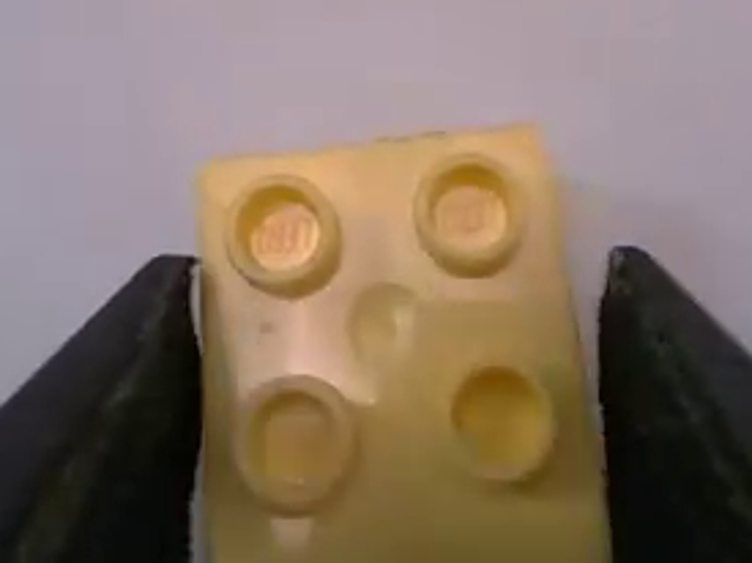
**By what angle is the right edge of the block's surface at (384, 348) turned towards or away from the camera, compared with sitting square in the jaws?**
0 degrees.

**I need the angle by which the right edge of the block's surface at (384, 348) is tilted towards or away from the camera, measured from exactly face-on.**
1 degree towards.

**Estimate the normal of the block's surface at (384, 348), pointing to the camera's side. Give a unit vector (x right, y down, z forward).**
x=-0.03, y=-0.04, z=-1.00

